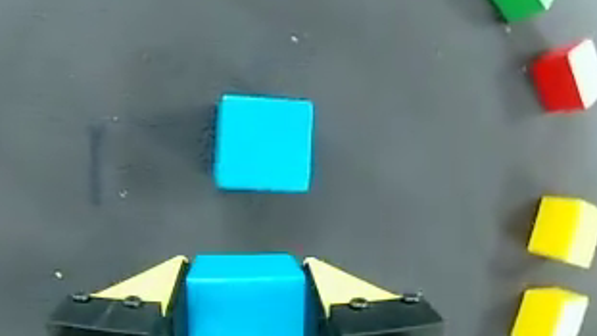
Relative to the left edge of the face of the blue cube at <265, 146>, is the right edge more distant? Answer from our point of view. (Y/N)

Y

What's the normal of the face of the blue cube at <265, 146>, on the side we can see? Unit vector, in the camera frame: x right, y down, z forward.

(0.25, 0.02, -0.97)

